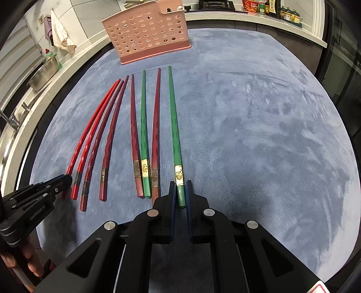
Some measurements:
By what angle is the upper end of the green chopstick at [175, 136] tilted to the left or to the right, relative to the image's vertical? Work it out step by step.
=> Ends: upper [169, 65]; lower [182, 208]
Result: 5° left
